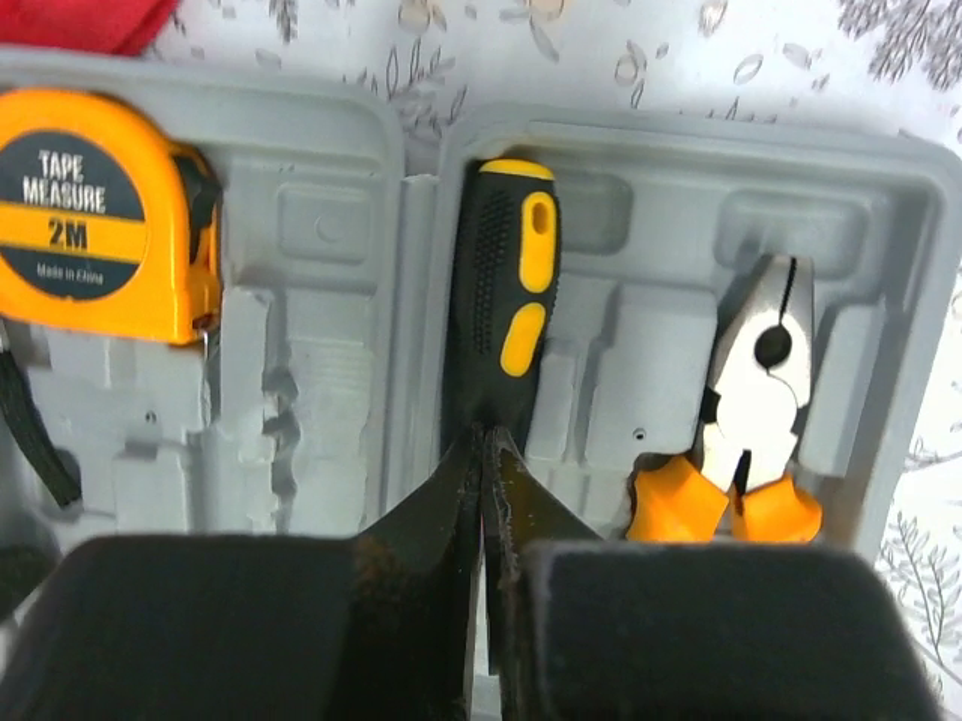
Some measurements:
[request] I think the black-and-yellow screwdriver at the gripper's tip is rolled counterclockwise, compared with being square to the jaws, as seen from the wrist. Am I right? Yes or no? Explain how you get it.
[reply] Ends: upper (520, 160); lower (478, 452)
Axis, lower to upper (right, down, forward): [0.13, -0.94, -0.32]
Fingers: [0.01, -0.76, 0.65]
Result: no
